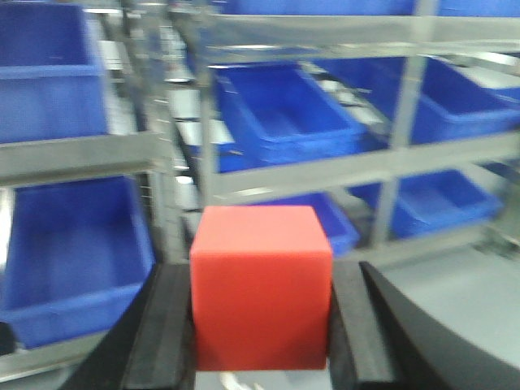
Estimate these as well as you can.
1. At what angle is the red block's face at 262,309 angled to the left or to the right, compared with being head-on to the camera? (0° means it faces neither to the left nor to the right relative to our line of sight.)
5° right
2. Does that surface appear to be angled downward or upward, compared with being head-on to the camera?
Down
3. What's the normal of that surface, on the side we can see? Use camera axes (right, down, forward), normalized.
(0.06, 0.41, -0.91)
